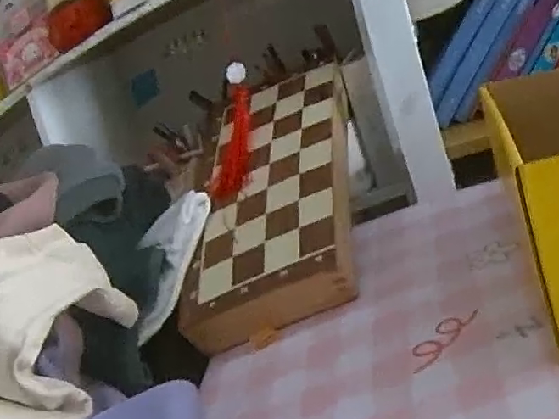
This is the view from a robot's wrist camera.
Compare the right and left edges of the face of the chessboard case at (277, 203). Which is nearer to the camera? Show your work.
Normal (right, down, forward): (-0.45, -0.64, -0.63)
Result: the right edge
